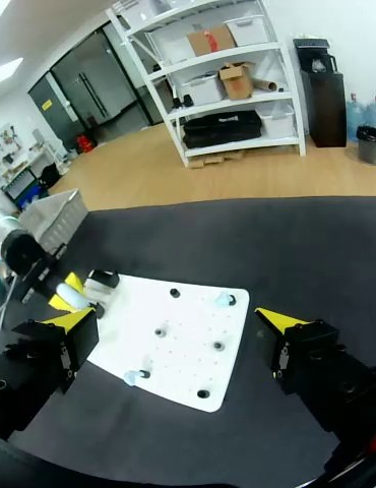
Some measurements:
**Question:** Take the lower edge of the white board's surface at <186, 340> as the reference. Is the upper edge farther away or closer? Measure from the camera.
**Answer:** Farther away

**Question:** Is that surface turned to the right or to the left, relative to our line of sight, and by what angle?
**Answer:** To the left by 21 degrees

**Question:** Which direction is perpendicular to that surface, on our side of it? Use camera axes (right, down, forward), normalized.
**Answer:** x=-0.34, y=-0.61, z=-0.72

